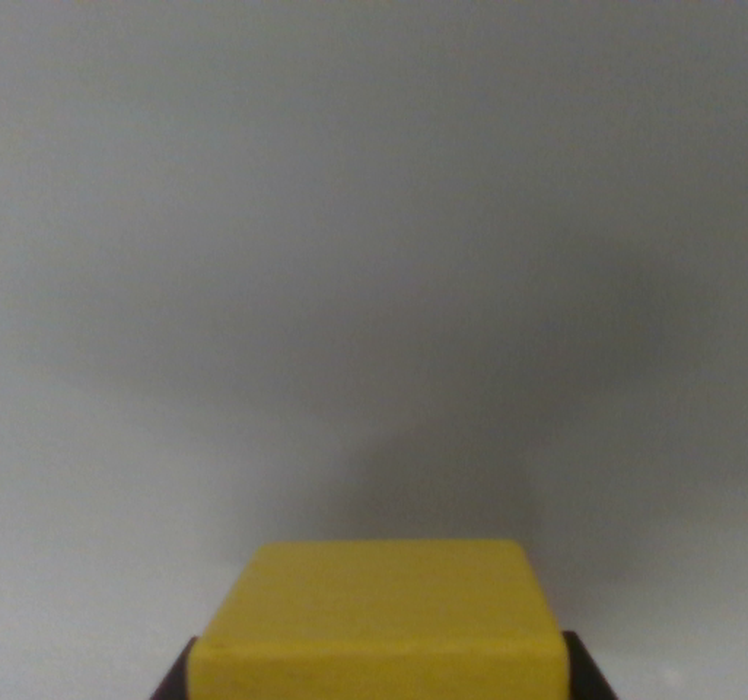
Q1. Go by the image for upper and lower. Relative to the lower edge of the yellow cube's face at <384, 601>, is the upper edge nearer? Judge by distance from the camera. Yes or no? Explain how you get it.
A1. Normal (right, down, forward): [-0.01, -1.00, -0.08]
Result: No

